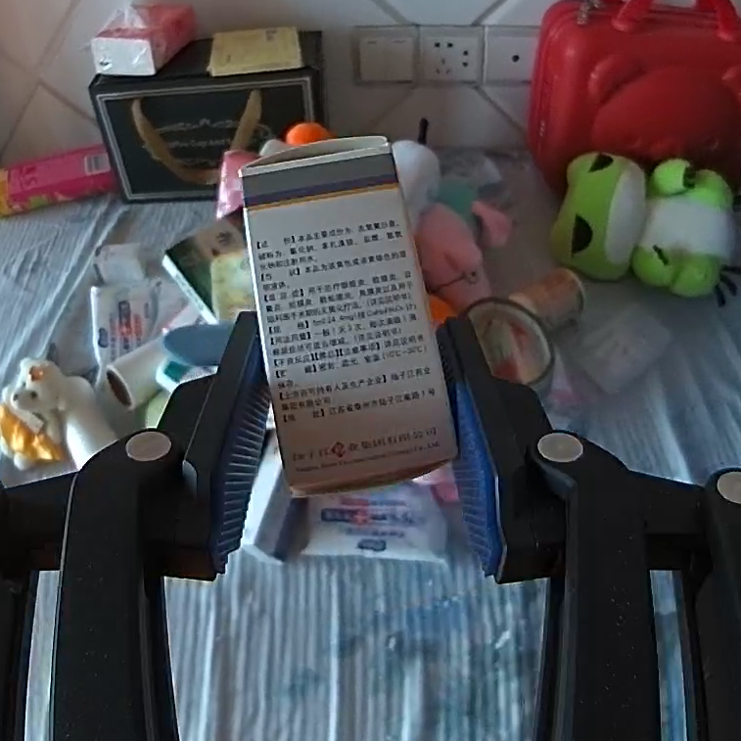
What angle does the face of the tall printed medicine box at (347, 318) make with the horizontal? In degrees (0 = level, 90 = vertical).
29 deg
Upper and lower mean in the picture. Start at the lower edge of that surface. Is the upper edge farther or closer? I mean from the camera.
farther
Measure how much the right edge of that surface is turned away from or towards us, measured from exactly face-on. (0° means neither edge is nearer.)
away by 3 deg
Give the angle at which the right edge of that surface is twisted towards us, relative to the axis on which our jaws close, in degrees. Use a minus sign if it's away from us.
-3
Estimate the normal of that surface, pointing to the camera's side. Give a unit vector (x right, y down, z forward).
x=0.09, y=-0.10, z=-0.99
